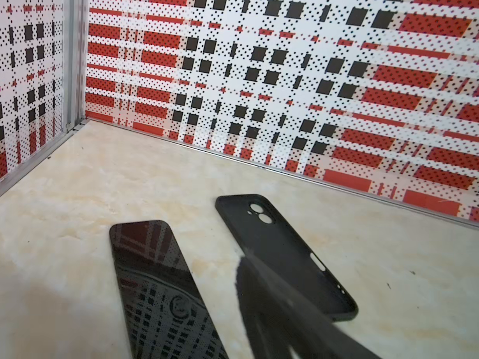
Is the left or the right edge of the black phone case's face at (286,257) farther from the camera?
Right

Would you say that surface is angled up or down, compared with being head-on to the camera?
Up

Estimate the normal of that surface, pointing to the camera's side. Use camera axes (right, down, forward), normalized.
[0.29, -0.81, -0.51]

